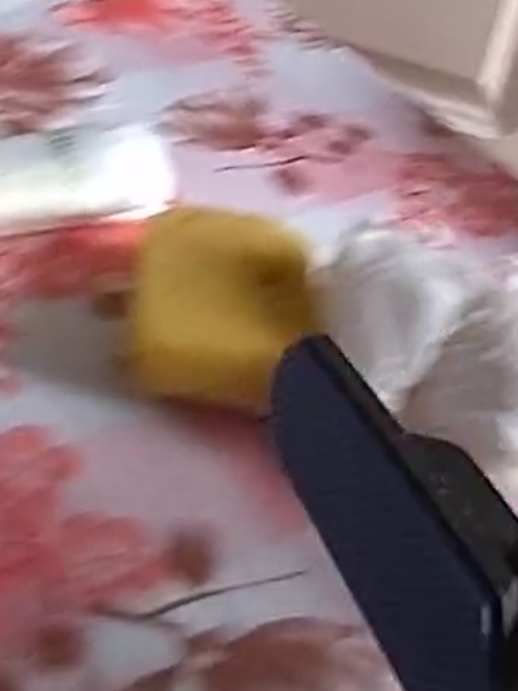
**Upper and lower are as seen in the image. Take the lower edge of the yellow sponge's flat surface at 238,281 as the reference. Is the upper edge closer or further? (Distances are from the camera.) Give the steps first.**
Normal (right, down, forward): [0.22, -0.70, -0.68]
Result: further

